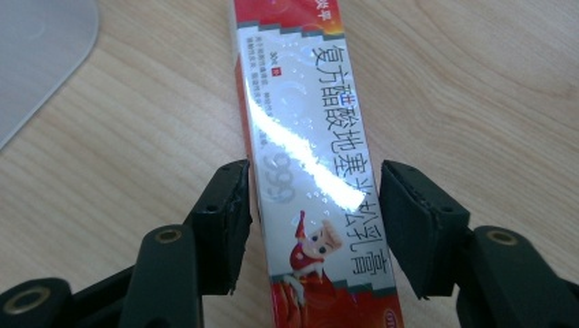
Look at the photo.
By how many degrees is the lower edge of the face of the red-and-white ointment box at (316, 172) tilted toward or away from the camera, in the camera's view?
8 deg toward the camera.
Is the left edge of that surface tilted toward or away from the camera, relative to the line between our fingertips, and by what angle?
1 deg toward the camera.
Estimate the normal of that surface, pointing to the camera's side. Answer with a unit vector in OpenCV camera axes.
[0.02, -0.17, -0.99]
